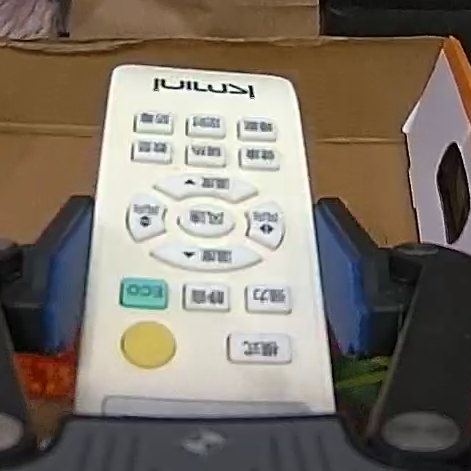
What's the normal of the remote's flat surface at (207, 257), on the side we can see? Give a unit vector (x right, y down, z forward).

x=0.11, y=-0.61, z=-0.78

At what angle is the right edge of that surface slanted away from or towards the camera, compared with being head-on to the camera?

6 degrees away from the camera.

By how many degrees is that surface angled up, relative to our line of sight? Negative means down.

36

